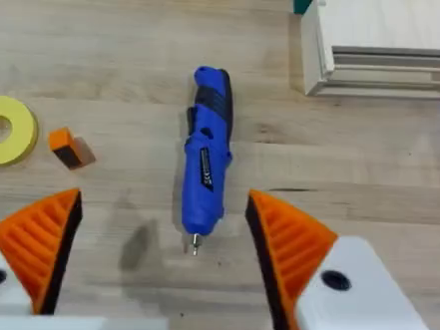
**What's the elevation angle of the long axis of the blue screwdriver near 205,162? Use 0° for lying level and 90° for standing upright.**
2°.

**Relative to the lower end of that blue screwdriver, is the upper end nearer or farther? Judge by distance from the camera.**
Farther.

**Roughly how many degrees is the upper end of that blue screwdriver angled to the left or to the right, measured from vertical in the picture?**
To the right by 6°.

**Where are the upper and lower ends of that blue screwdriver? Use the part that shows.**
215,66 and 196,255

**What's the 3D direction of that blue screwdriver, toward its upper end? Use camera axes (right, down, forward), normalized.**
(0.08, -0.95, 0.29)

